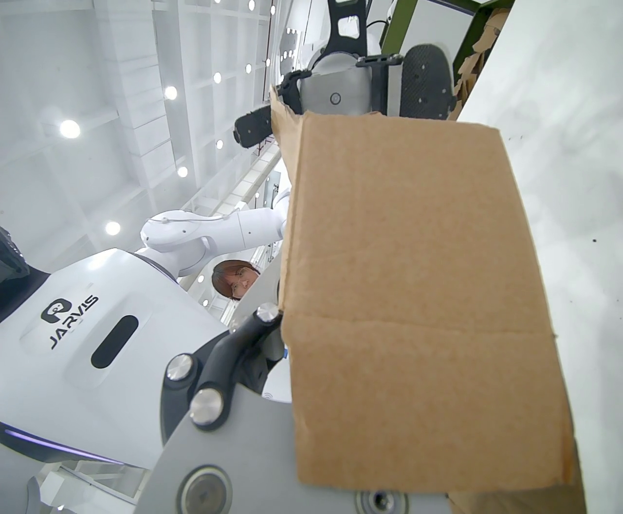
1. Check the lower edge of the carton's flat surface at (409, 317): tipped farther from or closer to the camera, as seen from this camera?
Closer.
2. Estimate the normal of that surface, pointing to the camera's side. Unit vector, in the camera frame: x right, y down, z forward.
(0.02, -0.35, -0.93)
